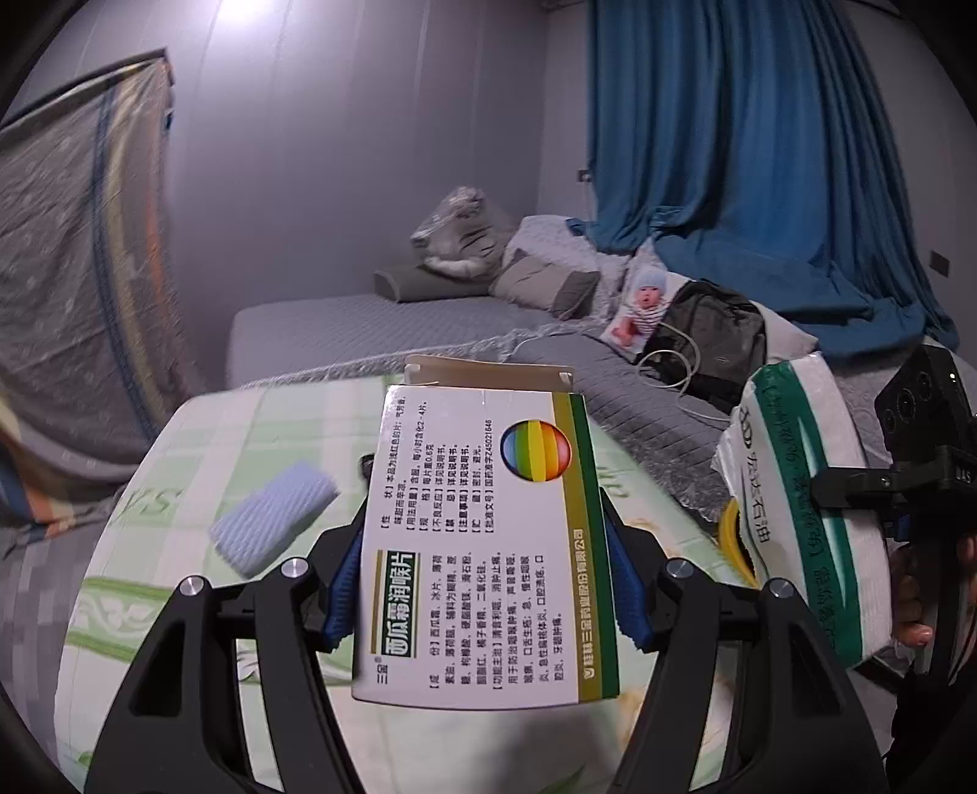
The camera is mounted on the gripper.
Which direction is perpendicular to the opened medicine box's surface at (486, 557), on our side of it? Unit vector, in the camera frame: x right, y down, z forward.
x=0.07, y=-0.59, z=-0.80
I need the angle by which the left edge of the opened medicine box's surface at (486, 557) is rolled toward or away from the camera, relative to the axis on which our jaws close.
3 degrees toward
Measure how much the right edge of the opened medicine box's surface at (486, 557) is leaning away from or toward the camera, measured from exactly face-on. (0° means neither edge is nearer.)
4 degrees away
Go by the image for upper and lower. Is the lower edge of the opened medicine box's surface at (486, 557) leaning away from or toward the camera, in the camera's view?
Toward
